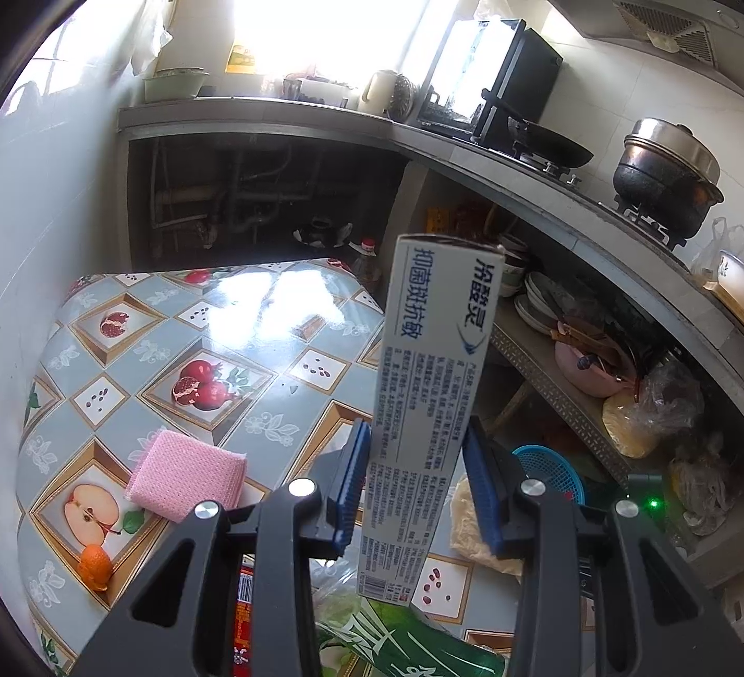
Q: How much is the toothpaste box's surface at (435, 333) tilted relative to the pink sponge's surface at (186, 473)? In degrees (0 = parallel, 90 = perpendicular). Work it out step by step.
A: Normal (right, down, forward): [-0.25, 0.29, -0.93]
Other normal: [0.21, -0.75, -0.63]
Result: 72°
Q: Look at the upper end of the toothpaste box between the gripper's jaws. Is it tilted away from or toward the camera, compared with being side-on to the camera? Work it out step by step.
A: Ends: upper (448, 236); lower (385, 602)
Axis, lower to upper (right, down, forward): [0.11, -0.96, -0.24]
Result: Toward the camera
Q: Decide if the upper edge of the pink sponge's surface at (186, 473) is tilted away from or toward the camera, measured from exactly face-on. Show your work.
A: Normal (right, down, forward): [0.21, -0.75, -0.63]
Result: Away from the camera
